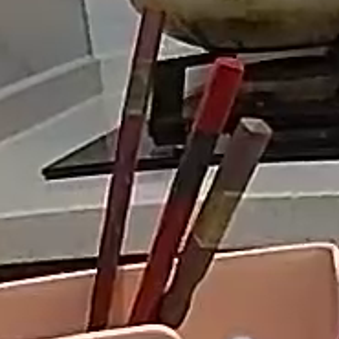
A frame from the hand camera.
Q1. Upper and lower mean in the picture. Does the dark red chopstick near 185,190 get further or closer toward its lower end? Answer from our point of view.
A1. further

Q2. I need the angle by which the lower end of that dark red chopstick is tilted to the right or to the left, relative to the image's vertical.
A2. 19° left

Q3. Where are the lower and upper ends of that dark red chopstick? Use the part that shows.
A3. 139,325 and 234,56

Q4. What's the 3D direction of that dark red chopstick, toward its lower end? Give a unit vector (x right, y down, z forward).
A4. [-0.29, 0.91, 0.30]

